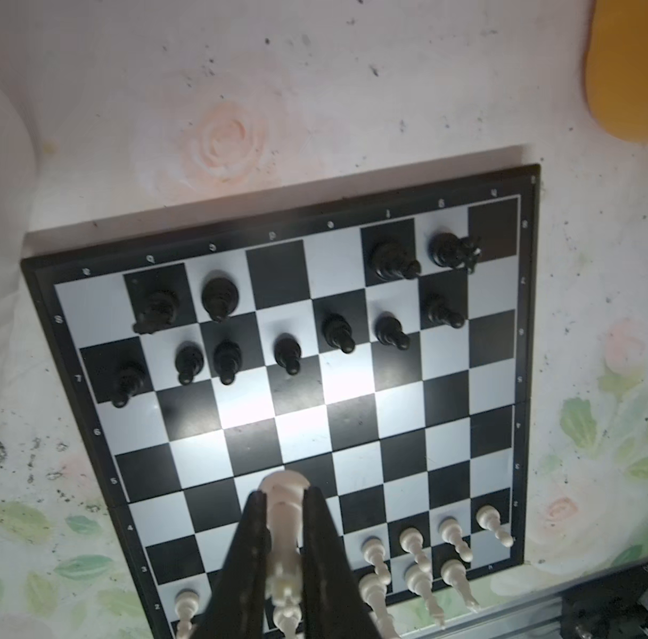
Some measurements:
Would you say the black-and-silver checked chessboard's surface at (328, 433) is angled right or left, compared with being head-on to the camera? Right.
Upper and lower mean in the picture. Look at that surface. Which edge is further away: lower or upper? The lower edge.
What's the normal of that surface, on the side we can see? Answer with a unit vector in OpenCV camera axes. (0.25, 0.30, -0.92)
